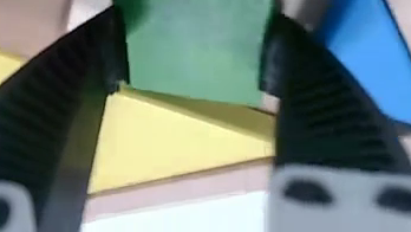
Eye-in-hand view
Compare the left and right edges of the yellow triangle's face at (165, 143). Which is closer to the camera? Right.
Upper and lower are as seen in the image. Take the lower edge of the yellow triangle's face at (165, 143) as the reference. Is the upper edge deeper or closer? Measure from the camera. Closer.
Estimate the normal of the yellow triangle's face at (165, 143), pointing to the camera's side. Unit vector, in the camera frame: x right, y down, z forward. x=-0.16, y=0.79, z=-0.59
